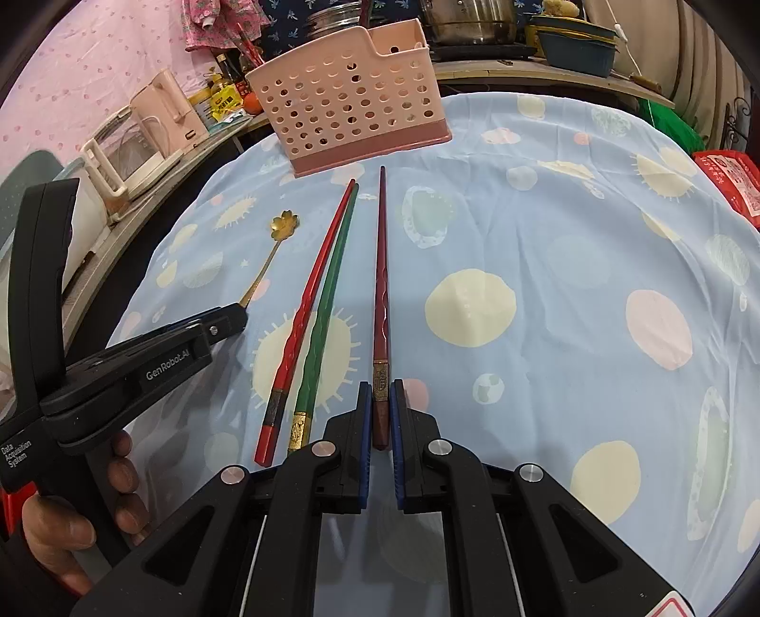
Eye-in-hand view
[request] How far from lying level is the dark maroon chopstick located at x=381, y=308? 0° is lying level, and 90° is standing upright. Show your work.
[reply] Ends: lower x=380, y=450; upper x=383, y=166
Axis, upper to lower (right, down, forward): (-0.01, 0.78, -0.63)
Up: (-0.28, -0.58, -0.77)
Result: 2 degrees
